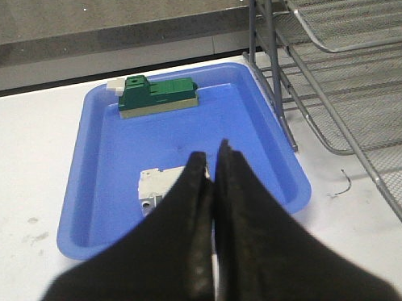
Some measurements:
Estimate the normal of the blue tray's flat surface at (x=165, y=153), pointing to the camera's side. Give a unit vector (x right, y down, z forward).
x=-0.12, y=-0.75, z=-0.65
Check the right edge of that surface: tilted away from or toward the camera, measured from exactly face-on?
toward
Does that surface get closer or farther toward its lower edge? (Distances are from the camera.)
closer
